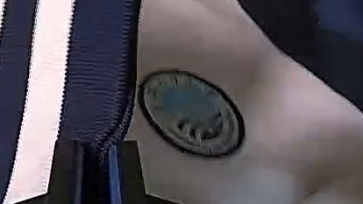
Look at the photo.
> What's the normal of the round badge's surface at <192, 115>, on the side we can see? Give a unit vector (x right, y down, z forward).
(0.40, -0.67, -0.62)
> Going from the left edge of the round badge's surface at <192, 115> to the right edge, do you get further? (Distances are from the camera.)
Yep
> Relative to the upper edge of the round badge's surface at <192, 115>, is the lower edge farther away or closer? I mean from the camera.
Closer
